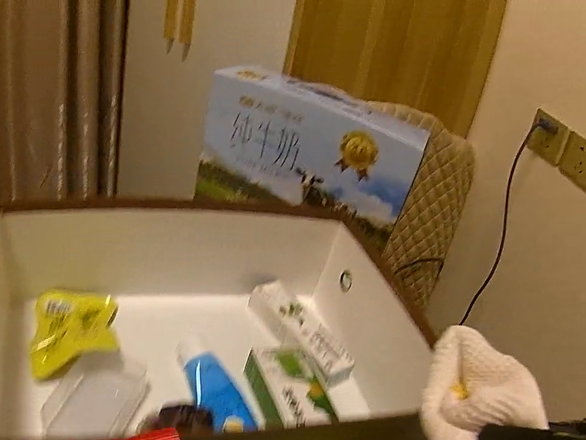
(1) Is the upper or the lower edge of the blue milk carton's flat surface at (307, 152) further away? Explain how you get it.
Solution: Normal (right, down, forward): [-0.33, 0.33, -0.88]
Result: Lower
